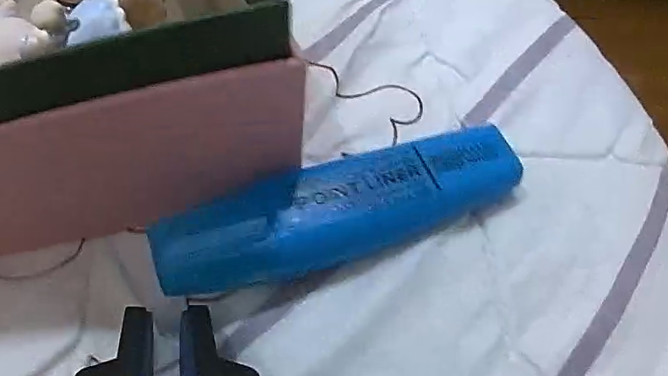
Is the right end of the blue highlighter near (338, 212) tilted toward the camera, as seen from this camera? No.
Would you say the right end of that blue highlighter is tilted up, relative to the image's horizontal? Yes.
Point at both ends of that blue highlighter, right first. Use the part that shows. (517, 150) and (155, 268)
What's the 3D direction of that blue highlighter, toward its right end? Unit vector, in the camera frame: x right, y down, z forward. (0.90, -0.28, 0.33)
